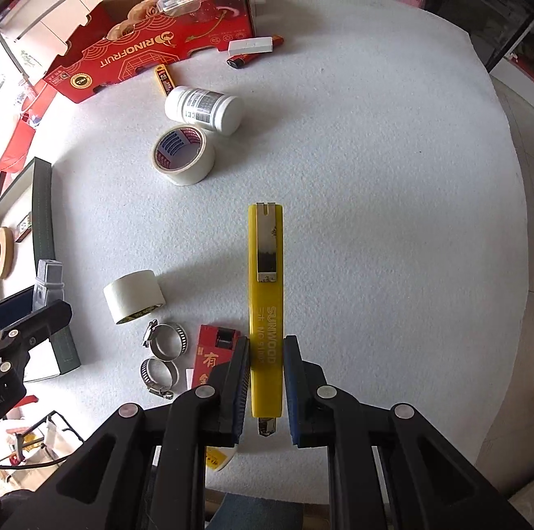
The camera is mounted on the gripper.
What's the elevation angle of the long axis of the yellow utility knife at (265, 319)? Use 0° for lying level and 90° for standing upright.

0°

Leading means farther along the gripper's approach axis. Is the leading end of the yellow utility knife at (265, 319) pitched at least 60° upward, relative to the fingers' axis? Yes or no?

yes

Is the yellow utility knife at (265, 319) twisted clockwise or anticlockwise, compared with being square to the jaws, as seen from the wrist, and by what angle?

1° anticlockwise

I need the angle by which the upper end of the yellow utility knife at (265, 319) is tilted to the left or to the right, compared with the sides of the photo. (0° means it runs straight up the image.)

1° to the left

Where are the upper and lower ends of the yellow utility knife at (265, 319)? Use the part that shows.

(263, 203) and (267, 436)

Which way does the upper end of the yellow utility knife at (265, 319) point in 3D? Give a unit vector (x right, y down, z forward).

x=-0.02, y=-1.00, z=0.05

